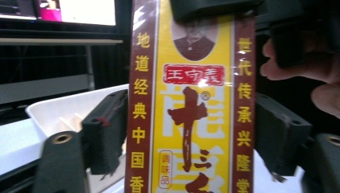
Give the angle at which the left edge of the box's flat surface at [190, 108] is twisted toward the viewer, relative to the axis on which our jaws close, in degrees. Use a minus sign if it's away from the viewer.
-1
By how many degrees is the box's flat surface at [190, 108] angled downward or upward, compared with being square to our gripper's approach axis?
Up by 21°.
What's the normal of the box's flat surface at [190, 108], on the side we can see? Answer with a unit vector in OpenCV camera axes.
[-0.02, -0.06, -1.00]
